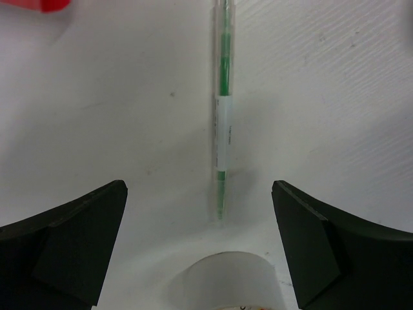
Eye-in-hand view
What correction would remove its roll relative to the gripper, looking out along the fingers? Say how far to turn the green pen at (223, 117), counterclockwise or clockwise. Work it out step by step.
Ends: upper (226, 0); lower (220, 220)
Axis, lower to upper (right, down, forward): [-0.01, -0.88, -0.48]
Fingers: [0.00, -0.77, 0.64]
Result: 0 deg
